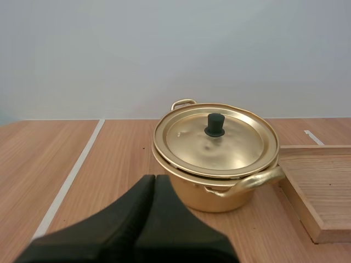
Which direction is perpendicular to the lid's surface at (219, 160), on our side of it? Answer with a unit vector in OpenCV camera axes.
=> (-0.03, -0.83, -0.55)
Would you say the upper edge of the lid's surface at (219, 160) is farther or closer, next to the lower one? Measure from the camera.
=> farther
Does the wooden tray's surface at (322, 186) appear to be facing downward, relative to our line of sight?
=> nope
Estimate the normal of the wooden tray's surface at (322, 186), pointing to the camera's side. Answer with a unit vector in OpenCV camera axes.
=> (0.00, -0.86, -0.52)
